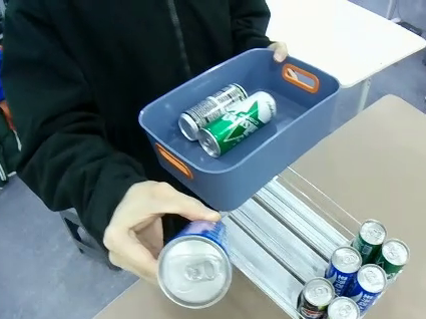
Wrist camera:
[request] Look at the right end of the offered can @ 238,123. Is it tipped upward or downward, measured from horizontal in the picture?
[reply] Up
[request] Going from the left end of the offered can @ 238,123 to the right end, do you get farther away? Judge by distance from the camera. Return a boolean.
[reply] True
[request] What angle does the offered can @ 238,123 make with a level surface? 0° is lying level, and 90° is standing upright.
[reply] 0 degrees
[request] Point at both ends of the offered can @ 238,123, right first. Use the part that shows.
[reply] 274,99 and 203,148
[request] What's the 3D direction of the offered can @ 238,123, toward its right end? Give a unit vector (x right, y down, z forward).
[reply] (0.73, -0.56, 0.39)
